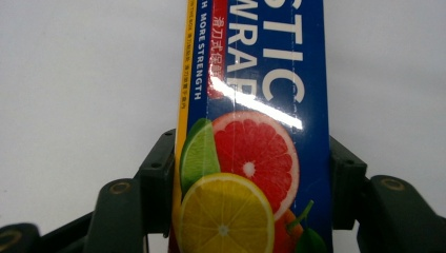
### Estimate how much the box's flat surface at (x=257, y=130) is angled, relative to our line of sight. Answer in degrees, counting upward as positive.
8

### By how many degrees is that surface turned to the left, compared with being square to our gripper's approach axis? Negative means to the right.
1

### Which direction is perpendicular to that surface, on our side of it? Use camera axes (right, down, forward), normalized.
(-0.01, -0.16, -0.99)

